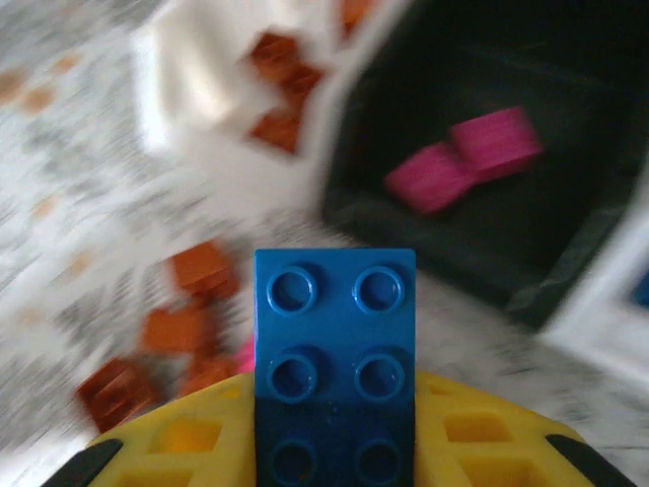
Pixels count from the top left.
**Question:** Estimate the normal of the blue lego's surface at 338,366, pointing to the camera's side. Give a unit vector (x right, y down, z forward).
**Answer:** [-0.03, -0.09, -1.00]

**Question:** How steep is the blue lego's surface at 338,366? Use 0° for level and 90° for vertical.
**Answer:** 17 deg

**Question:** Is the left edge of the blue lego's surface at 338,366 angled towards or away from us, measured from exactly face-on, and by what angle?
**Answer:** 0 deg

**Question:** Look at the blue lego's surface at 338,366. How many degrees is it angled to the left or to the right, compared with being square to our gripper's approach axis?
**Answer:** 2 deg left

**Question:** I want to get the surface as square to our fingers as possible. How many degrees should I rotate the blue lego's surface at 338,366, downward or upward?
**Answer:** turn it 30 deg down

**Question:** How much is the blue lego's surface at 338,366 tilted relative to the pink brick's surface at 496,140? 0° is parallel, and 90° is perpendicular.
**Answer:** 14 deg

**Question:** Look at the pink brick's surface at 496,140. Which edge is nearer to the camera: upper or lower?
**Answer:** lower

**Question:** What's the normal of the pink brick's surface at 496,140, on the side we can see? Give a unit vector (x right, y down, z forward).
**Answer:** [-0.15, -0.30, -0.94]

